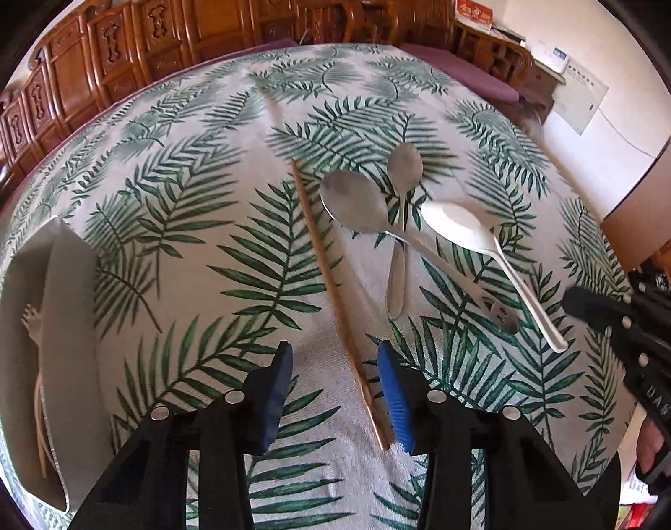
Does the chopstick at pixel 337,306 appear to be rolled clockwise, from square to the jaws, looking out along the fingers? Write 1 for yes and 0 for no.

0

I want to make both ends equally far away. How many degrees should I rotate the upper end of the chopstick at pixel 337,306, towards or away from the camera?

Turn it towards the camera by 26°

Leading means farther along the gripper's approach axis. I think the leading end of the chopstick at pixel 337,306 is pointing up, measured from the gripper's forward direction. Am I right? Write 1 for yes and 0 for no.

1

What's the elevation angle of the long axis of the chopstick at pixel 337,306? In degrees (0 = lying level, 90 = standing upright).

0°

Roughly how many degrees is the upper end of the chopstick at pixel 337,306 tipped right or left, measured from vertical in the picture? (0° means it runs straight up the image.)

Left by 18°

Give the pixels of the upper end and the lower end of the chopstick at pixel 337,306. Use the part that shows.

291,160 and 384,451

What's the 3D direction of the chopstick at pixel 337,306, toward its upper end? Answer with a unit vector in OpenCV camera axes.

[-0.29, -0.85, 0.45]

